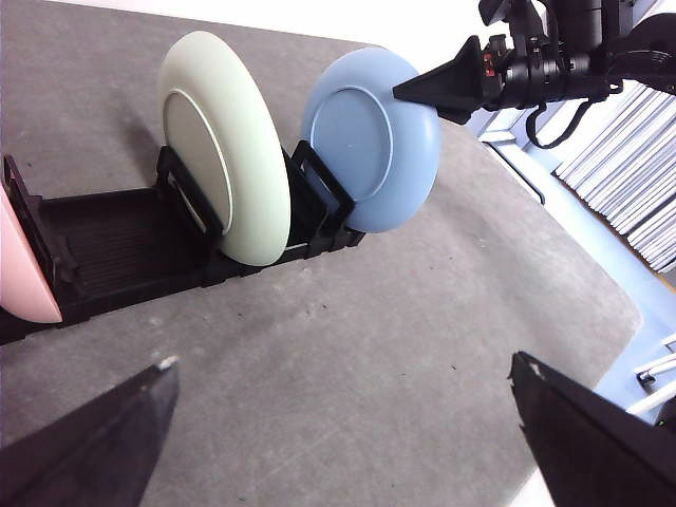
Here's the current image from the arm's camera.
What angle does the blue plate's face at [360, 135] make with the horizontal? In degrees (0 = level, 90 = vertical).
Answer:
84°
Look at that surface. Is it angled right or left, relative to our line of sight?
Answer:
Left
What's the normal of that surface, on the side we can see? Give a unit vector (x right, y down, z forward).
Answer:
x=-0.75, y=0.25, z=-0.61
